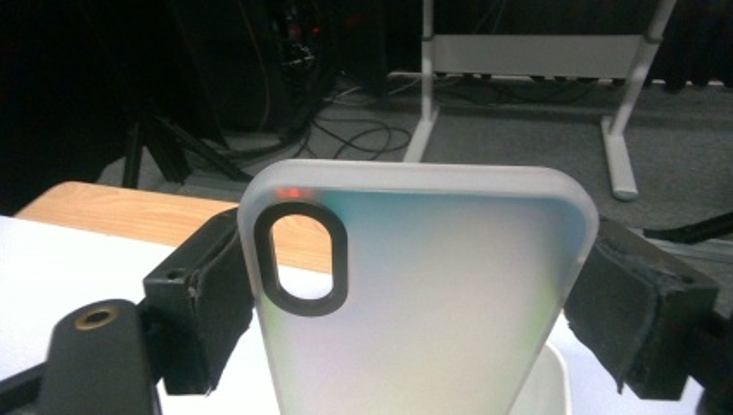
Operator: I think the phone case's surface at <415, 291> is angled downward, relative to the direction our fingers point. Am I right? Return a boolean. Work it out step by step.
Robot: Normal (right, down, forward): [-0.01, 0.50, -0.87]
Fingers: [-0.01, -0.31, 0.95]
Result: true
